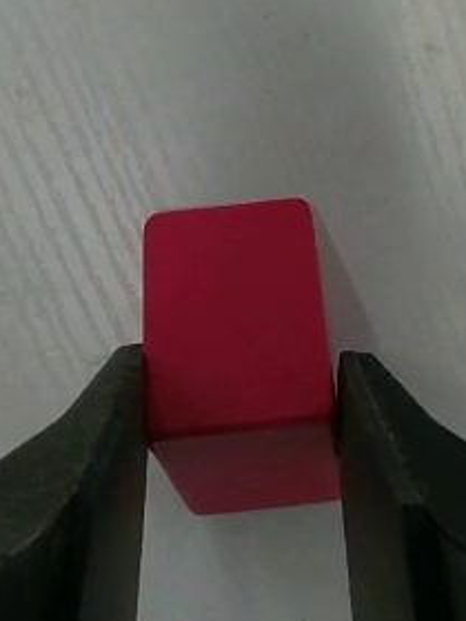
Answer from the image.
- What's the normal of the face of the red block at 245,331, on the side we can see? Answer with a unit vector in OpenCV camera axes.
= [-0.12, -0.24, -0.96]
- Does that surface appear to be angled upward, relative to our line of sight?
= yes
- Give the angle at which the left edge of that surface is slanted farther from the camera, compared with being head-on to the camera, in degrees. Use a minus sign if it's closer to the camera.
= 6
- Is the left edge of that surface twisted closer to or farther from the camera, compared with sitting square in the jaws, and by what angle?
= 5 degrees farther from the camera
